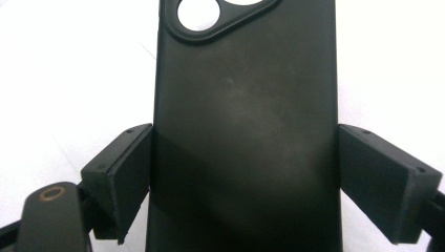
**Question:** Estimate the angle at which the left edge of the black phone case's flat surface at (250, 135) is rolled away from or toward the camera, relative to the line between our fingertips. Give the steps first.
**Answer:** Normal (right, down, forward): (0.05, -0.03, -1.00)
Line between the fingertips: (1.00, 0.01, 0.01)
Result: 2 degrees toward the camera

